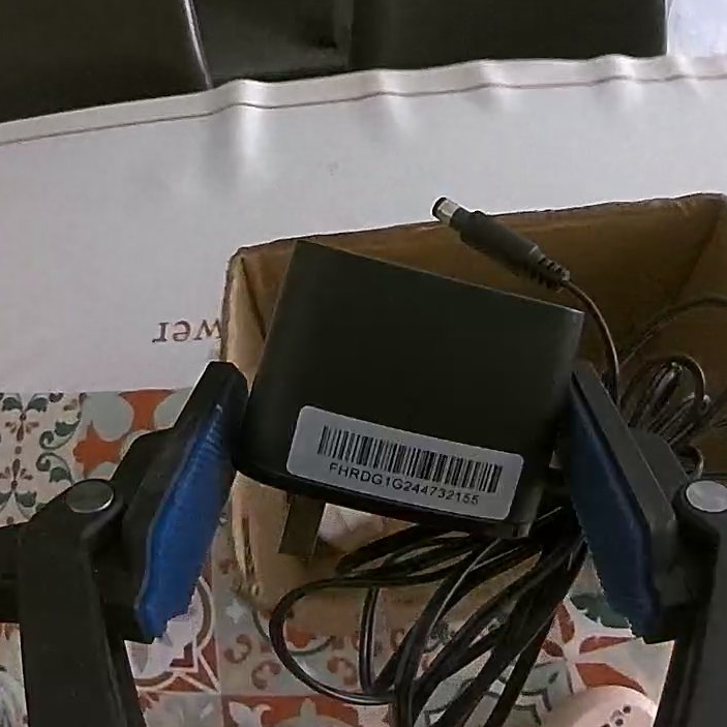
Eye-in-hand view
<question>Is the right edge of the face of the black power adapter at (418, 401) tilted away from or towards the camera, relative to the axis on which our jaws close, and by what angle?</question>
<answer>3° away.</answer>
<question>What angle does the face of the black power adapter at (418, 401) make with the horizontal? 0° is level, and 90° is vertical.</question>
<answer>24°.</answer>
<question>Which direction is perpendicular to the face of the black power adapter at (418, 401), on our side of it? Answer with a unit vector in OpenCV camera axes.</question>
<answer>[0.01, -0.05, -1.00]</answer>
